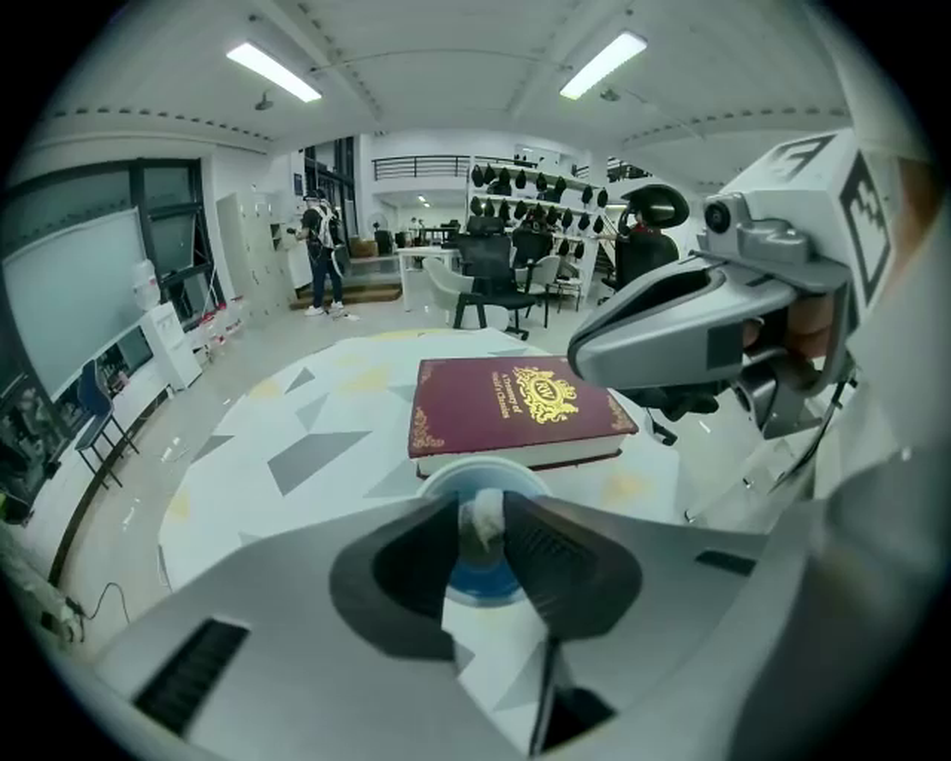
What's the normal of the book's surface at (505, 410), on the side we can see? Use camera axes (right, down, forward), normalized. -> (0.05, -0.81, -0.58)
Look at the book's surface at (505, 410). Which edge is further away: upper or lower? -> The upper edge
